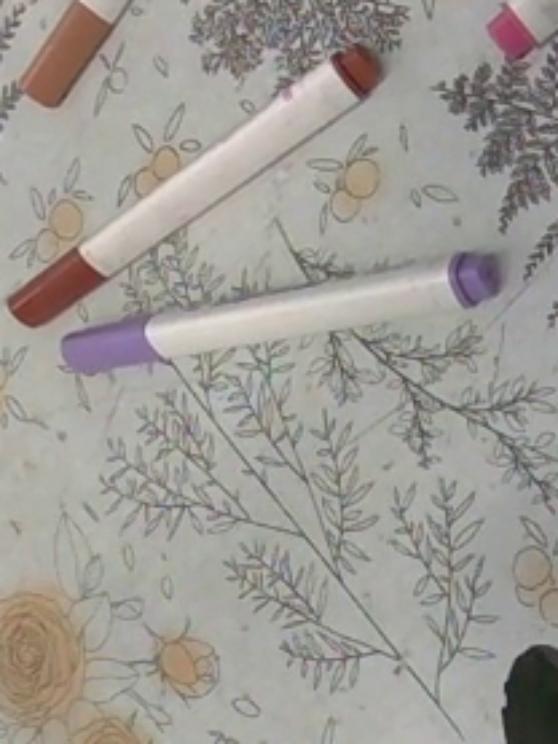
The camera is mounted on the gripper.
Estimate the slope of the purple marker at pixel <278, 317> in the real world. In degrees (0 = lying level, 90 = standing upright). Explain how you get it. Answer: Ends: right <498, 277>; left <62, 356>
Axis, left to right (right, down, forward): x=0.86, y=-0.13, z=-0.49
Up: x=-0.49, y=-0.13, z=-0.86
Result: 0°
